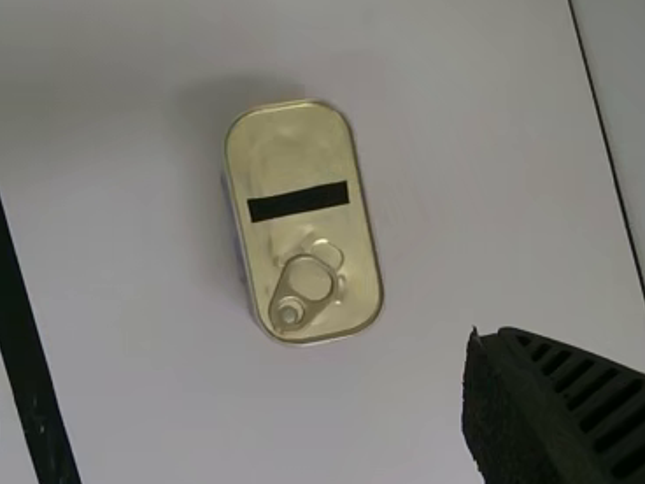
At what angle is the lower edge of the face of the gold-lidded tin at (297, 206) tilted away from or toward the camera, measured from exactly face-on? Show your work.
Normal (right, down, forward): [0.19, -0.08, -0.98]
Result: 8 degrees toward
